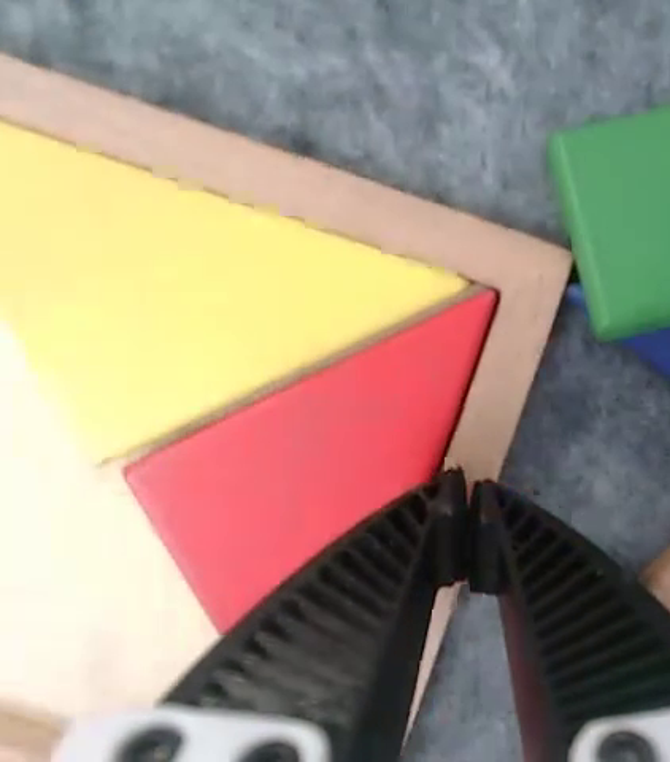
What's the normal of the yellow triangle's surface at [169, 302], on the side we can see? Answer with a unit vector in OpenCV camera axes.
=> (-0.18, 0.11, -0.98)
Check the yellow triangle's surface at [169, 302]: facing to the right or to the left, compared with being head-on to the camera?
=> left
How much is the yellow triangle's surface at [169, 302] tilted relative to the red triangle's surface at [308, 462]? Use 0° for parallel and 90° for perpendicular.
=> 2 degrees
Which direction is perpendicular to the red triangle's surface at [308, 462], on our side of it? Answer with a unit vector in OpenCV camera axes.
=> (-0.17, 0.14, -0.98)
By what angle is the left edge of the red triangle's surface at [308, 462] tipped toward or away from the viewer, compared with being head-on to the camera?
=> 12 degrees away
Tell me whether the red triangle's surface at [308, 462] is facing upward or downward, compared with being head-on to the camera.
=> down
